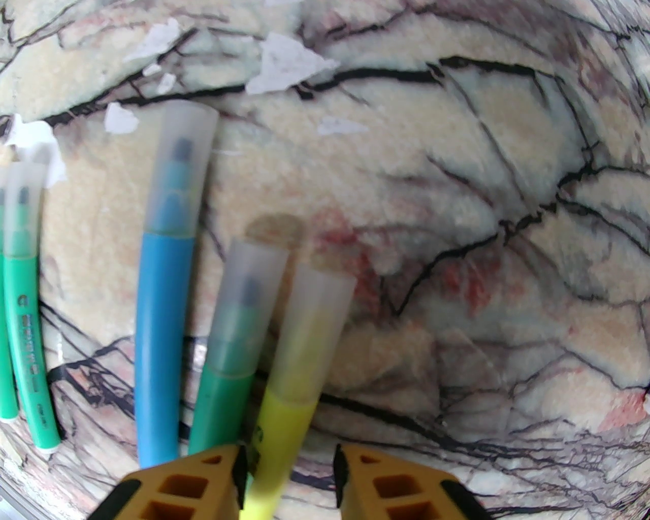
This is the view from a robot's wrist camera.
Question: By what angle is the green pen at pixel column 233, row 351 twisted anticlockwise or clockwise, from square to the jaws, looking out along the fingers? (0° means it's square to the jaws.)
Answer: clockwise by 17°

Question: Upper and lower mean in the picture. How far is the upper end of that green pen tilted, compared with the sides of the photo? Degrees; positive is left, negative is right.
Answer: -13

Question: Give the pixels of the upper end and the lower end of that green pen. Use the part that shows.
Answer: column 261, row 240 and column 210, row 459

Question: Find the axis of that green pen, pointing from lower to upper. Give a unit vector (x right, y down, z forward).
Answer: (0.26, -0.96, -0.04)

